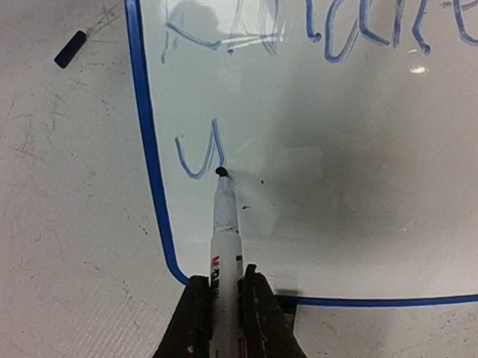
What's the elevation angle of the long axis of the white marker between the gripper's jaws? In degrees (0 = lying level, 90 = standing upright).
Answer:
34°
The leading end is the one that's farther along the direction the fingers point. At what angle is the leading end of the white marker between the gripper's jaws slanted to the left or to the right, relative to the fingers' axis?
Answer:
0°
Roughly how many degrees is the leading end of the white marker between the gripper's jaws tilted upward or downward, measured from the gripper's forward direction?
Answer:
4° downward
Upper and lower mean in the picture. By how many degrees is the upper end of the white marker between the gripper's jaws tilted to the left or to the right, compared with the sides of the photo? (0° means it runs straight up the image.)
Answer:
1° to the left
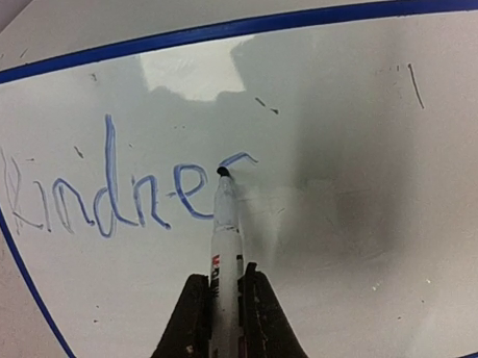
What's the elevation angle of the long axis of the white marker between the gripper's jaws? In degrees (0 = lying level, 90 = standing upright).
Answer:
34°
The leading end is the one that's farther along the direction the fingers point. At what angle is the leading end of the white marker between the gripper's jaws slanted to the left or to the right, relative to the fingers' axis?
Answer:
1° to the right
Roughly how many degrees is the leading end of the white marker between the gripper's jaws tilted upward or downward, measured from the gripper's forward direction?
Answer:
14° downward
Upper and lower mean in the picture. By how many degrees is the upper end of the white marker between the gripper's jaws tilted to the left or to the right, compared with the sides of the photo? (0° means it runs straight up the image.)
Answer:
0°
